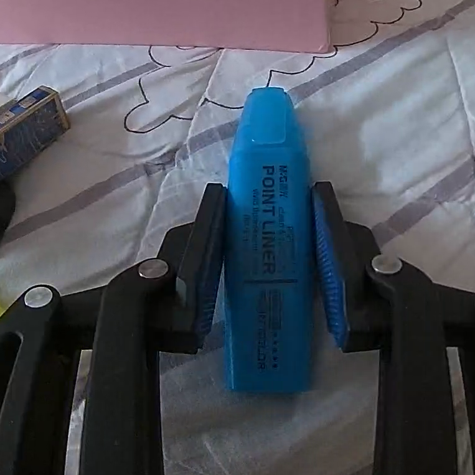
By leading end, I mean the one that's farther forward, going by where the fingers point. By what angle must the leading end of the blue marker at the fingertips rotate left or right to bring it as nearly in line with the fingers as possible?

0°.

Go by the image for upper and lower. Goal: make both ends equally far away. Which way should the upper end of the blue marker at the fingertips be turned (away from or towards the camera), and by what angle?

Turn it towards the camera by 21°.

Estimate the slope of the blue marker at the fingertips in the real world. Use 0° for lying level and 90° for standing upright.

5°.

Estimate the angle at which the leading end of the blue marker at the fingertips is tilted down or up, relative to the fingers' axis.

Up by 36°.

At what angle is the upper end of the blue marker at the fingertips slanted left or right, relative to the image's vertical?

0°.

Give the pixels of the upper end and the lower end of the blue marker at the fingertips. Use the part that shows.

267,88 and 269,392

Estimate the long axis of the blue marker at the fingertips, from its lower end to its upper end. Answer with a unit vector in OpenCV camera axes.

(0.03, -0.95, 0.32)

